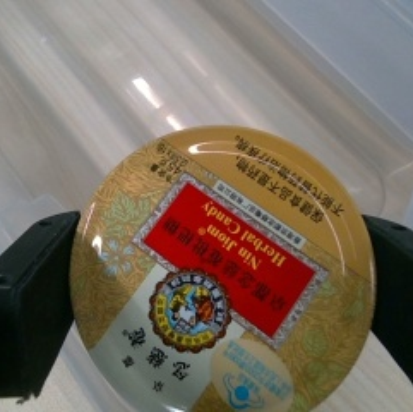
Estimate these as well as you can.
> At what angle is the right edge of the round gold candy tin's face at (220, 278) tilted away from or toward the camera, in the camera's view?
3° away from the camera.
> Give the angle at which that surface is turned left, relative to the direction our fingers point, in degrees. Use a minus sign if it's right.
4
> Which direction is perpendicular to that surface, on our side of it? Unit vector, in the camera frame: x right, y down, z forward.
[0.02, -0.20, -0.98]
